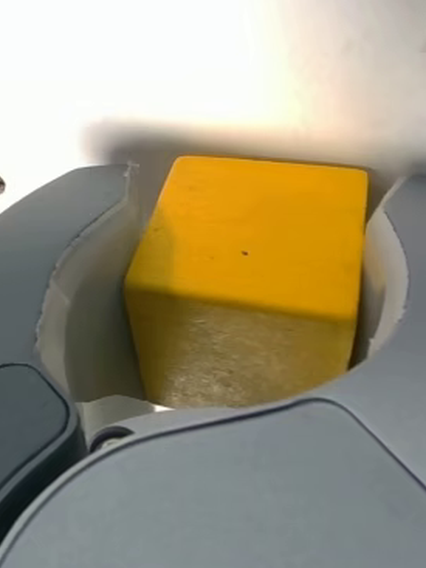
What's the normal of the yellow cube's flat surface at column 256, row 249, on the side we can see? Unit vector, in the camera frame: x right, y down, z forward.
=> x=-0.04, y=-0.63, z=-0.78
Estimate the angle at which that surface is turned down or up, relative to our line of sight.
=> up by 42 degrees
